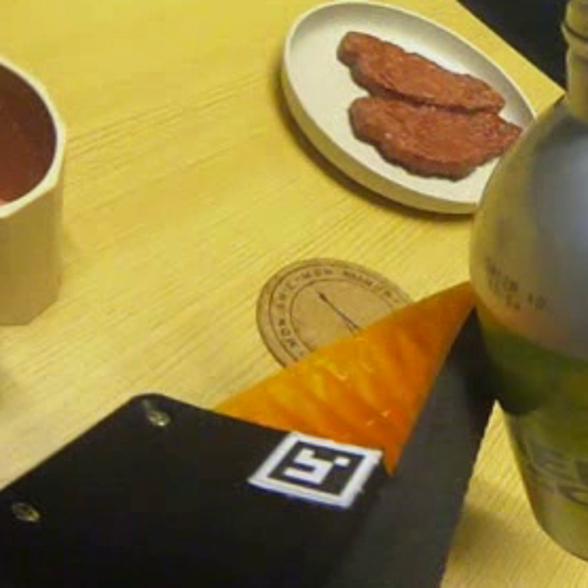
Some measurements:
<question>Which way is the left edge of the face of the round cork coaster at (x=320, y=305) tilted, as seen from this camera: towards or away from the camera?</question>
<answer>Towards the camera.</answer>
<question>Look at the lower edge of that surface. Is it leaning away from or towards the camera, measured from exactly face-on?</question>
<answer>Towards the camera.</answer>
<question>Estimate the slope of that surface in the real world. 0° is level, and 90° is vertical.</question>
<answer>2°.</answer>
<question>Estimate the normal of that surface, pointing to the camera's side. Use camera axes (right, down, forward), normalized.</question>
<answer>[0.16, -0.50, -0.85]</answer>
